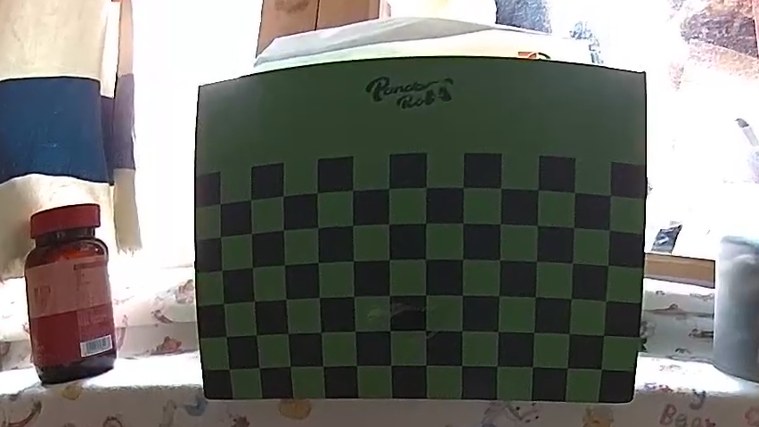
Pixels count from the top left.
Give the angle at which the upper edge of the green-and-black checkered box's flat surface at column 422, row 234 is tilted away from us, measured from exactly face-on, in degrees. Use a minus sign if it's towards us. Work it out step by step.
Normal (right, down, forward): x=-0.16, y=-0.06, z=-0.99
Result: 1
